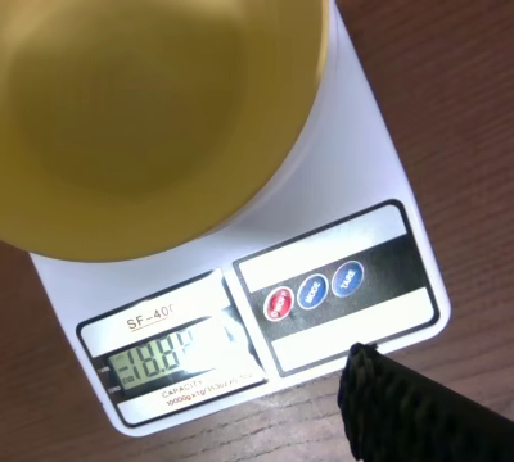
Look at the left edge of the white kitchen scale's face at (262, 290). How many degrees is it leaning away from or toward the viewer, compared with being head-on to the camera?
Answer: Toward the viewer by 11 degrees.
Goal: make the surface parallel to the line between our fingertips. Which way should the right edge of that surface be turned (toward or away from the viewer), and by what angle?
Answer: Turn it away from the viewer by 5 degrees.
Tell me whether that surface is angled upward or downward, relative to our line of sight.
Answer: Downward.
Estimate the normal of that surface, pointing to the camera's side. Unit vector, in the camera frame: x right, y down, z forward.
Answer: x=0.18, y=0.18, z=-0.97
